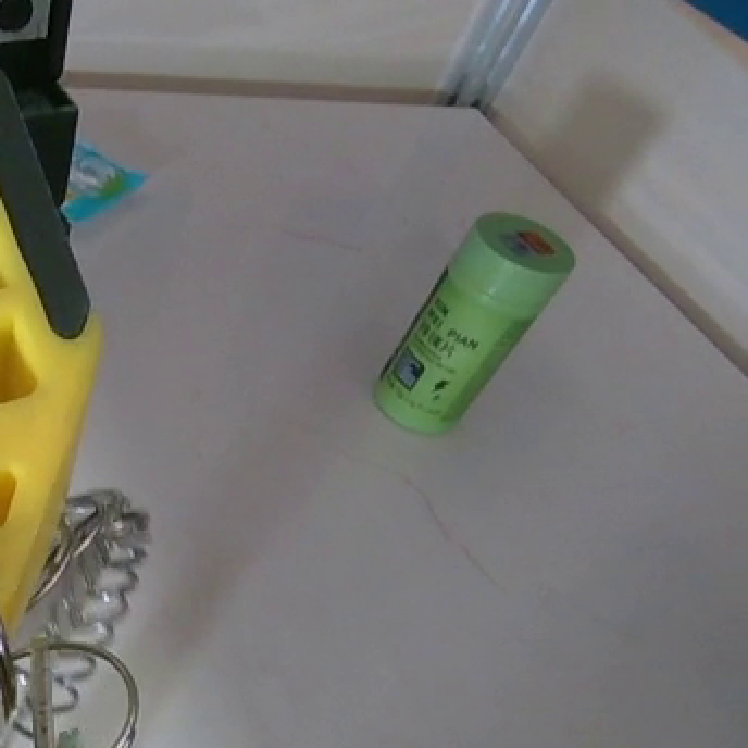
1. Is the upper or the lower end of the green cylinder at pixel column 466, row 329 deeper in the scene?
lower
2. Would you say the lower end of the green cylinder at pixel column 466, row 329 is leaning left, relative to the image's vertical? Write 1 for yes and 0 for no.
1
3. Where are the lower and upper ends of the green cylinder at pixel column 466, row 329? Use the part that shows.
column 403, row 425 and column 535, row 222
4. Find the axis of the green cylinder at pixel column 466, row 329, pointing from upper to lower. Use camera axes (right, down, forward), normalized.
x=-0.40, y=0.75, z=0.53
